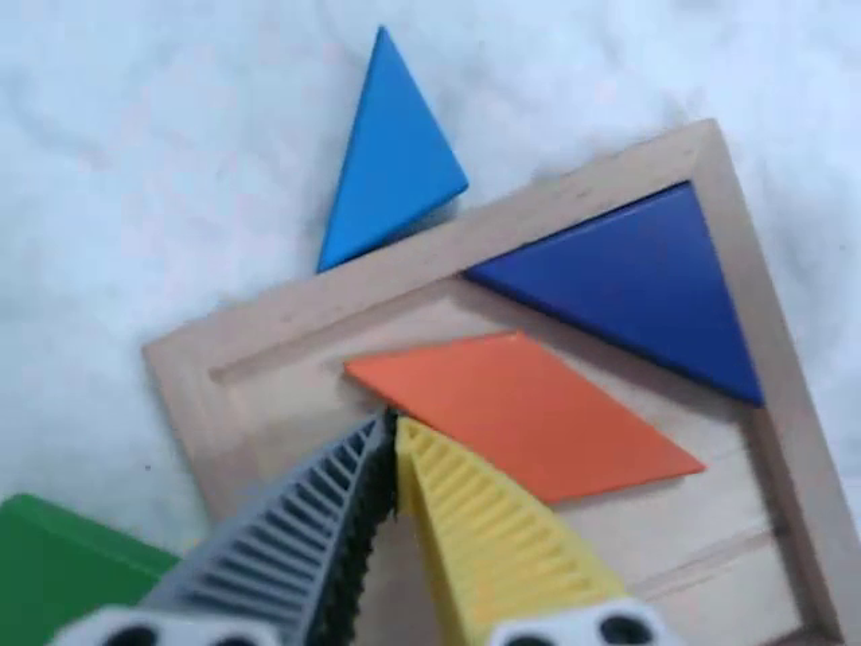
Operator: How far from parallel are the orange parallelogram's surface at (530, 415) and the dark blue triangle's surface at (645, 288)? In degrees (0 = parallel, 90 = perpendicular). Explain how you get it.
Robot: Normal (right, down, forward): [0.04, 0.01, -1.00]
Other normal: [0.07, 0.02, -1.00]
Result: 2°
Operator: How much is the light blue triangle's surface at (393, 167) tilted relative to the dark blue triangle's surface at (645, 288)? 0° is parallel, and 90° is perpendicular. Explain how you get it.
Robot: Normal (right, down, forward): [0.09, 0.01, -1.00]
Other normal: [0.07, 0.02, -1.00]
Result: 2°
